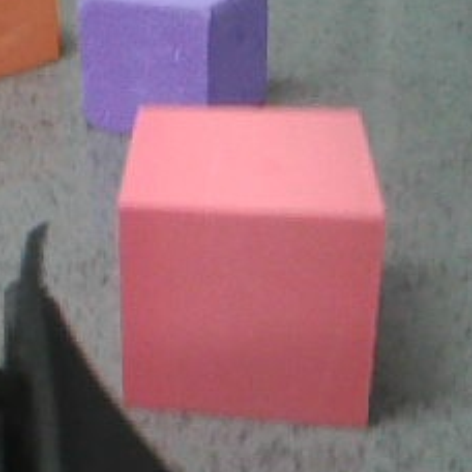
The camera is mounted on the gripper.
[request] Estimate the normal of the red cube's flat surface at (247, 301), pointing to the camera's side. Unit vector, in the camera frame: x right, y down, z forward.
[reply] x=-0.03, y=0.50, z=-0.87
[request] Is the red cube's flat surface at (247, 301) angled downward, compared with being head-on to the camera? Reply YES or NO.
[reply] YES
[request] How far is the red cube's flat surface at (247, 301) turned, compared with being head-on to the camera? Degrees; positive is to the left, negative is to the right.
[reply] 2
